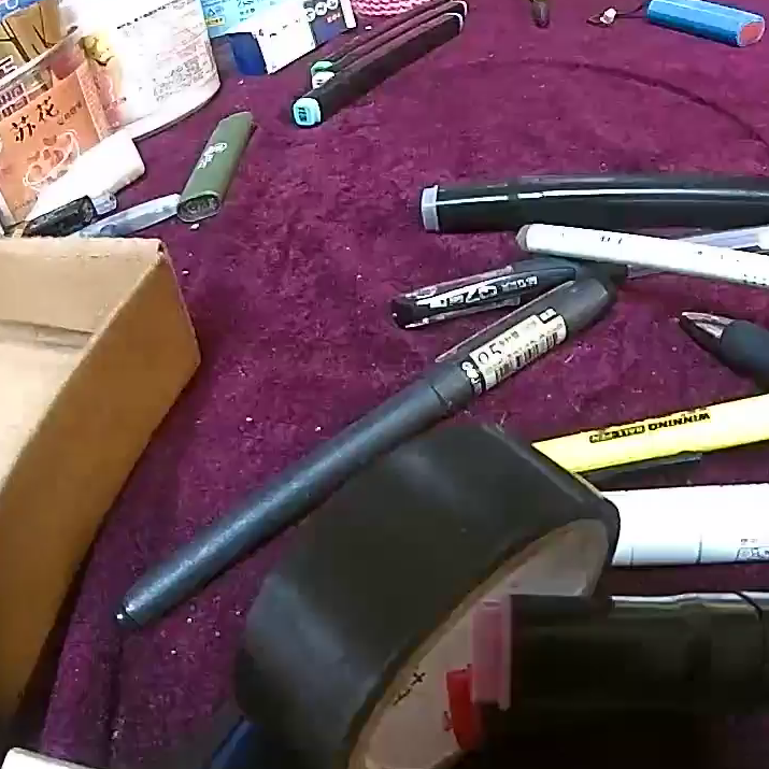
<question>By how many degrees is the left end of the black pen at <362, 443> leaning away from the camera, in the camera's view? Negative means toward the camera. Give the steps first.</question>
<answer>Ends: left <122, 626>; right <617, 277>
Axis, right to left (right, down, forward): (-0.82, 0.53, -0.21)
Result: -10</answer>
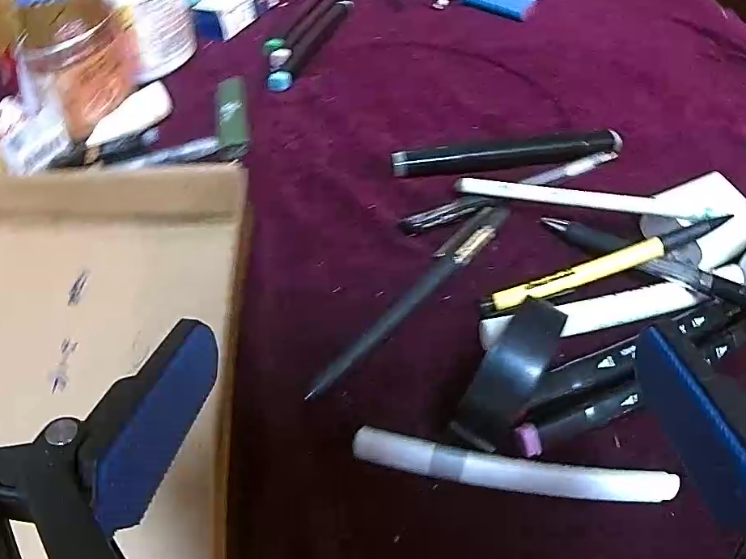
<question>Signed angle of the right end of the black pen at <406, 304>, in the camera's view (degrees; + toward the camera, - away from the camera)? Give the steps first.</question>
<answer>Ends: right <504, 206>; left <305, 399>
Axis, left to right (right, down, forward): (0.69, -0.62, 0.38)
Result: -25</answer>
